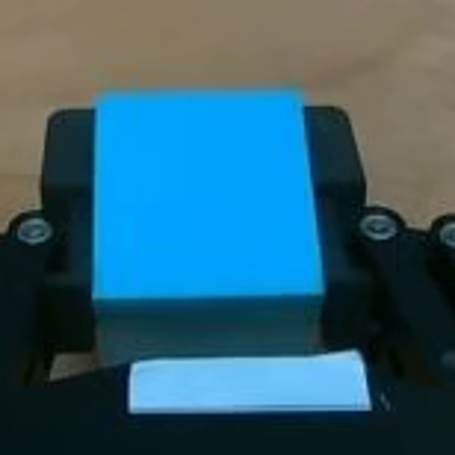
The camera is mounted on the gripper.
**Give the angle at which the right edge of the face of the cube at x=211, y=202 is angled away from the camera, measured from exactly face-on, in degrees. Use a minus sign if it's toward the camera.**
-2

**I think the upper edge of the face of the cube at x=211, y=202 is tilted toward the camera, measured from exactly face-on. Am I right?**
nope

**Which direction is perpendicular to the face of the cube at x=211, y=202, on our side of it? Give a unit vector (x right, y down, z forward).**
[-0.02, -0.60, -0.80]

